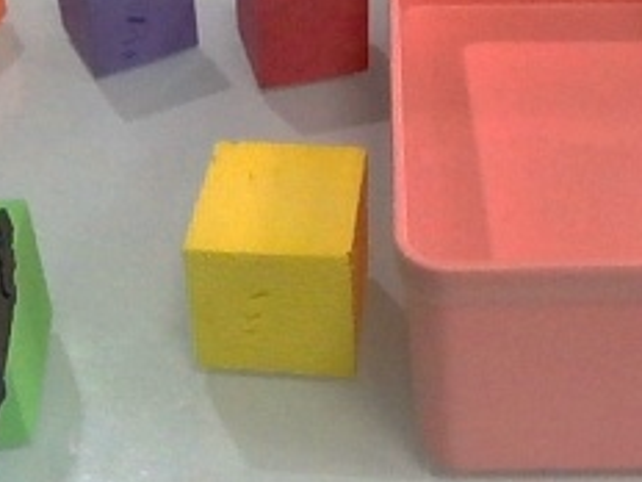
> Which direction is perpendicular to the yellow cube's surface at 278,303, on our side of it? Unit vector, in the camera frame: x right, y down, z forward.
[-0.09, 0.70, -0.71]
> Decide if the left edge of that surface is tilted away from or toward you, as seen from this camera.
away
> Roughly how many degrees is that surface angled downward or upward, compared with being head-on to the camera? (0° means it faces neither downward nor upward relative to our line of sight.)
down by 48°
